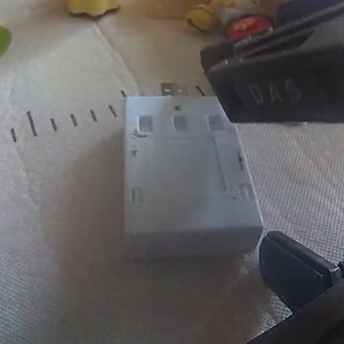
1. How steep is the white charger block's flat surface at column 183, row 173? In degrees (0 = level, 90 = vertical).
1°
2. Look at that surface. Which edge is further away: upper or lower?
the upper edge
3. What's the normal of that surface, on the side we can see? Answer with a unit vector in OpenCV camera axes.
(0.05, -0.69, -0.72)
